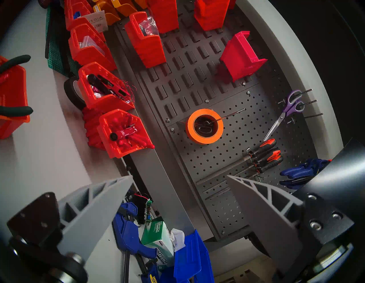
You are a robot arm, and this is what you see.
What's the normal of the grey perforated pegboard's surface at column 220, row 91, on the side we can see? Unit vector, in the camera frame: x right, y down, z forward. x=0.00, y=0.01, z=-1.00
